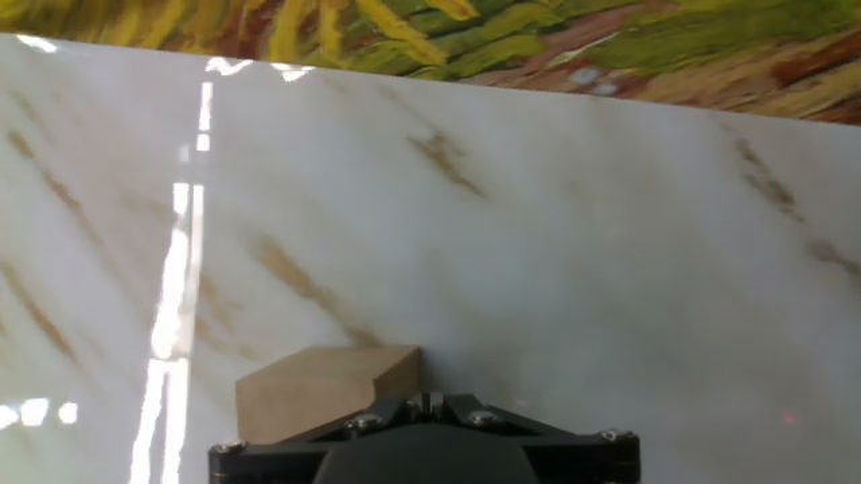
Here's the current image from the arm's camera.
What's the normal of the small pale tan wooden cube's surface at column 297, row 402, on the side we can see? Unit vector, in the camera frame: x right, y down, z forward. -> [-0.30, 0.02, -0.95]
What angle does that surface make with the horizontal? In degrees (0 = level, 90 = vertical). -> 3°.
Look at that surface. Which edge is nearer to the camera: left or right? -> The right edge.
